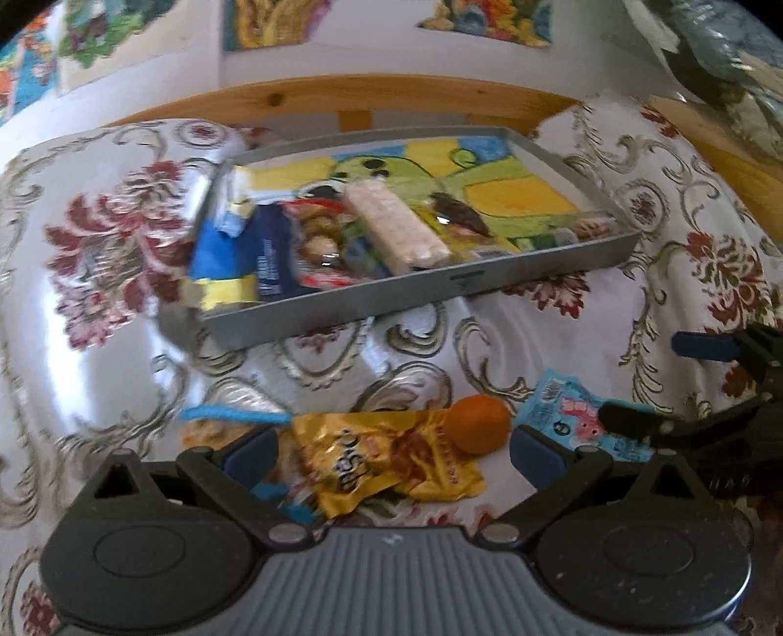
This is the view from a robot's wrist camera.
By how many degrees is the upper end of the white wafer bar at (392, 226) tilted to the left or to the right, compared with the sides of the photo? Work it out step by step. Ends: upper (353, 178); lower (431, 274)
Result: 39° left
